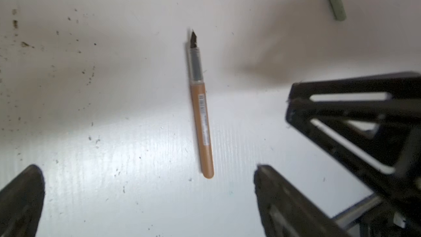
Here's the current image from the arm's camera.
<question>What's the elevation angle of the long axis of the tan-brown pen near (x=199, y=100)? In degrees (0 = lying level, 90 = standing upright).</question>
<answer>1°</answer>
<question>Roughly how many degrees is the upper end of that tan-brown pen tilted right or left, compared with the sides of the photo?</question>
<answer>7° left</answer>
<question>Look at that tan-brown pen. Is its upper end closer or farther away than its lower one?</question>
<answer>closer</answer>
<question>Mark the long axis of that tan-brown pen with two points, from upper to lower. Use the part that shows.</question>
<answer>(x=190, y=31) and (x=209, y=178)</answer>
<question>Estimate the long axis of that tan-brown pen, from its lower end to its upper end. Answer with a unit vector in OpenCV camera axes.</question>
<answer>(-0.10, -0.95, -0.30)</answer>
